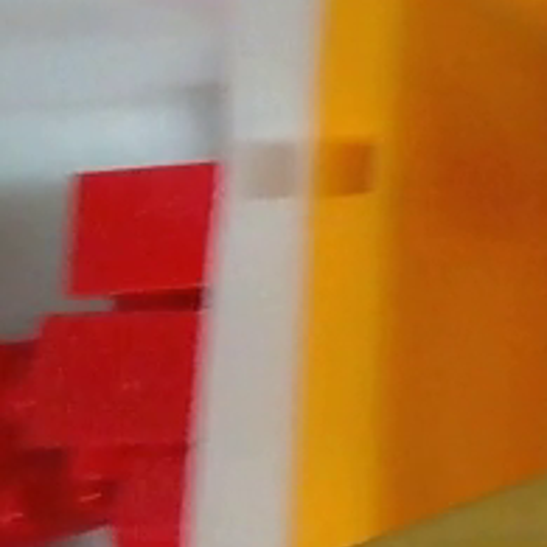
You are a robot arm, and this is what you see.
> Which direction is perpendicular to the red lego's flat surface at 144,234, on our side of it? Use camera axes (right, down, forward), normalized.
(-0.52, -0.08, -0.85)
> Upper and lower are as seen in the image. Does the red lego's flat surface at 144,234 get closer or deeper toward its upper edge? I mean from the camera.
deeper
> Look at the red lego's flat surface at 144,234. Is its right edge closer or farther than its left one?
closer
